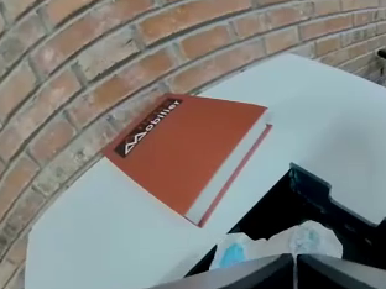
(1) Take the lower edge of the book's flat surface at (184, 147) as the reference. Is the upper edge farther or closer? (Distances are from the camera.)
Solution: Farther.
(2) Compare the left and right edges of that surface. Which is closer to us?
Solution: The right edge.
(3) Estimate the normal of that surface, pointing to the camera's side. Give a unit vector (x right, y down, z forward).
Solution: (-0.45, -0.66, -0.60)
